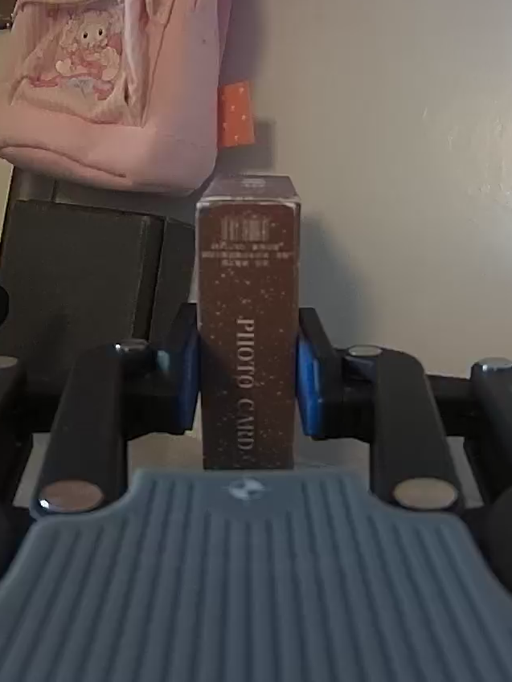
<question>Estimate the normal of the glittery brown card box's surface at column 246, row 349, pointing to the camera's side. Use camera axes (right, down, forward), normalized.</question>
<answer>(0.00, 0.36, -0.93)</answer>
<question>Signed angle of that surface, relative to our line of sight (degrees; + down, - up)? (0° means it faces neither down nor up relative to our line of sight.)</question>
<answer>22</answer>
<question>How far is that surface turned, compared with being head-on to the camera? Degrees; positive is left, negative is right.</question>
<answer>1</answer>
